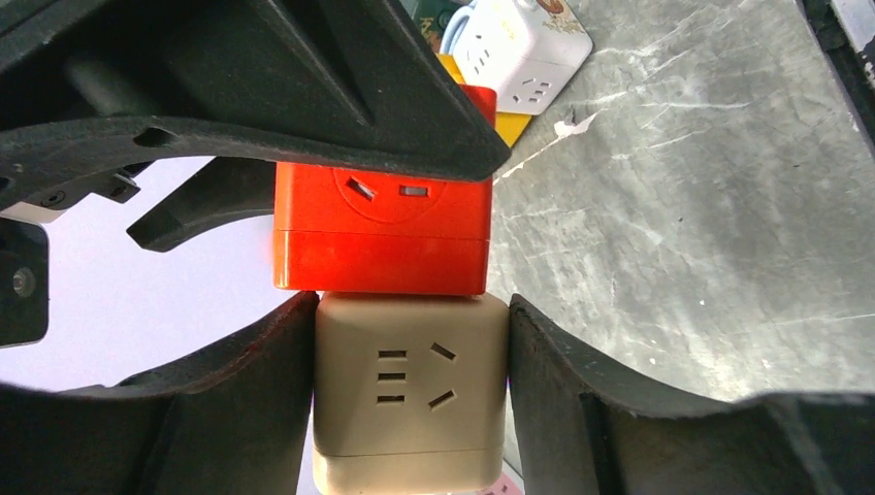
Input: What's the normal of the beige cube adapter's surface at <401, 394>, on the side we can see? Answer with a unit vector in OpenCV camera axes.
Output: x=0.14, y=0.00, z=-0.99
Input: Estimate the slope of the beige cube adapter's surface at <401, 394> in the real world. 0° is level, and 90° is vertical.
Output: 62 degrees
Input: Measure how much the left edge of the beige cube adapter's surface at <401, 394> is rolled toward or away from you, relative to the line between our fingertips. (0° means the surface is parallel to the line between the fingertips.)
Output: Toward by 8 degrees
